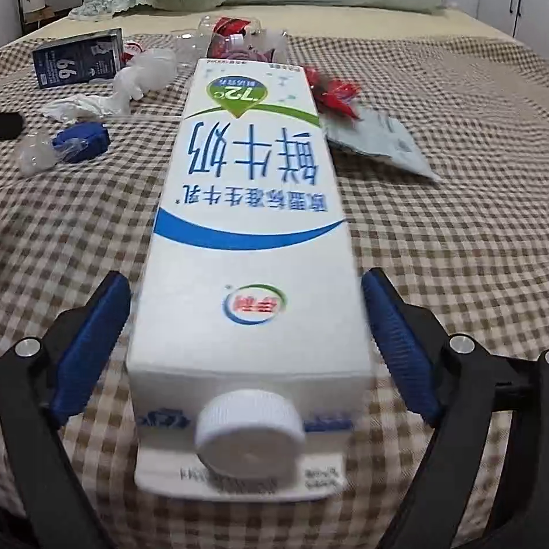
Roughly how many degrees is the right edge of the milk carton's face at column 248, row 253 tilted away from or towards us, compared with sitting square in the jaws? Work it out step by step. Normal (right, down, forward): [0.12, -0.57, -0.81]
Line between the fingertips: [1.00, -0.01, 0.08]
Result: 3° away
